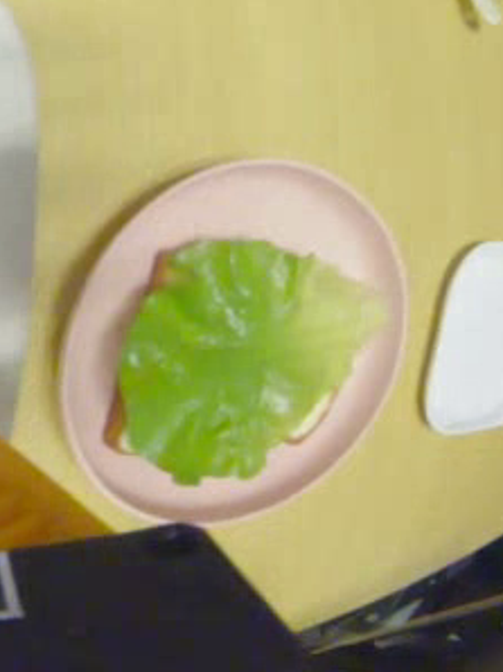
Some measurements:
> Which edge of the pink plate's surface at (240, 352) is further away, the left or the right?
right
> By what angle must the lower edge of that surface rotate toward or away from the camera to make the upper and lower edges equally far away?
turn it toward the camera by 4 degrees
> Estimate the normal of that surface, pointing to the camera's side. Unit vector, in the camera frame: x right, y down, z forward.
[0.60, 0.03, -0.80]
